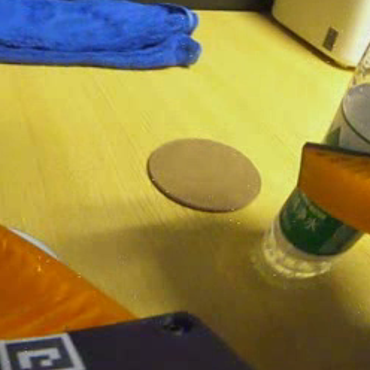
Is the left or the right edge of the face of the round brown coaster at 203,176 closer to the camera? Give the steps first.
Normal (right, down, forward): (0.33, -0.71, -0.62)
Result: the left edge
